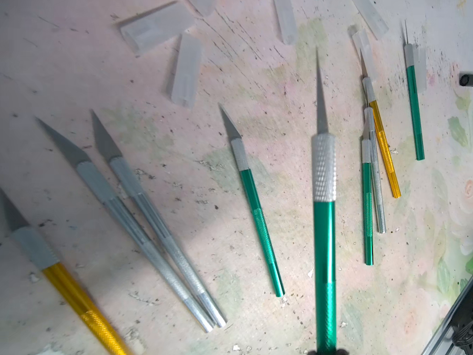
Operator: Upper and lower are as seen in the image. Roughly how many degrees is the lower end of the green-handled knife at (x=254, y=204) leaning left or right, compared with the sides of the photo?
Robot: right by 16 deg
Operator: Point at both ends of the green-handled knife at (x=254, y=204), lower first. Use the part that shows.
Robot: (x=281, y=296) and (x=224, y=102)
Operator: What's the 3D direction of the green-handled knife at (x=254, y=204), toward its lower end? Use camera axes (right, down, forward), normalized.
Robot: (0.27, 0.96, -0.04)
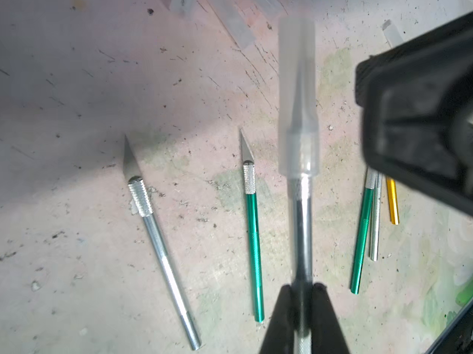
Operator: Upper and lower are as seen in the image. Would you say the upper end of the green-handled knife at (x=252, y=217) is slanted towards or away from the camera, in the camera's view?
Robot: towards the camera
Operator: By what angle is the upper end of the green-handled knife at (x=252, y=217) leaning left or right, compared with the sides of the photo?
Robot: left by 4 deg
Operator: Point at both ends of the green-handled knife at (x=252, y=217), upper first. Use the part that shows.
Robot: (x=245, y=129) and (x=260, y=322)
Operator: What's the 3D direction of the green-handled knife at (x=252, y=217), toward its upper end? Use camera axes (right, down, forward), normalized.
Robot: (-0.10, -0.97, -0.22)
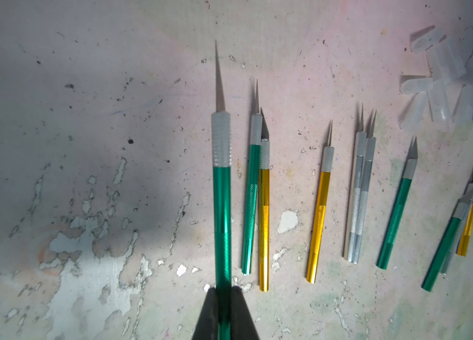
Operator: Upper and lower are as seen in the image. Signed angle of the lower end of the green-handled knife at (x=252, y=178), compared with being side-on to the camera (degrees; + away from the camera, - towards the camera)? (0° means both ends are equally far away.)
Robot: 8
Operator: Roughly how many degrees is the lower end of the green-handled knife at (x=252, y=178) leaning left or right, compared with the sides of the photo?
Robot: left by 4 deg
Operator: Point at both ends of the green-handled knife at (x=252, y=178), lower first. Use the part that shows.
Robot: (x=245, y=274) and (x=259, y=81)
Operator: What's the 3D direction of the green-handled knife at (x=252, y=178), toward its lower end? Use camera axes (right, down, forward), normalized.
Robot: (-0.06, 1.00, 0.07)
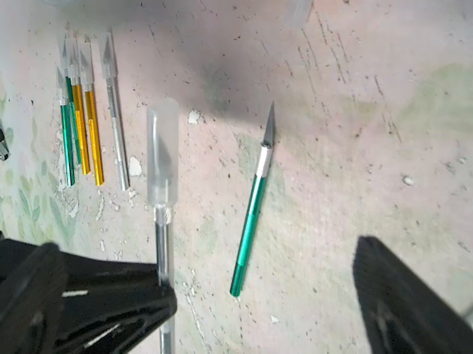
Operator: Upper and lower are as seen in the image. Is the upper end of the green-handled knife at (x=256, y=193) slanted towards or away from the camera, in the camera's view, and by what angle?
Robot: towards the camera by 36 deg
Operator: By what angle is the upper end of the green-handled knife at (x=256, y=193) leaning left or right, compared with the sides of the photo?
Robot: right by 12 deg
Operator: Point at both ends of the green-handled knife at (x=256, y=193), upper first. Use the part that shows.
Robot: (x=276, y=104) and (x=234, y=296)
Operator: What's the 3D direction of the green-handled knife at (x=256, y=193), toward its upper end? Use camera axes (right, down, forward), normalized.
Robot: (0.19, -0.82, -0.53)
